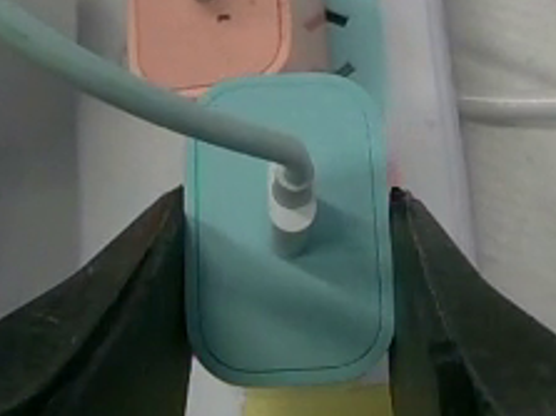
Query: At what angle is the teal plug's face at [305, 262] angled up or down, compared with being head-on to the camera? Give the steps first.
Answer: Normal (right, down, forward): (-0.10, -0.18, -0.98)
Result: Up by 7 deg.
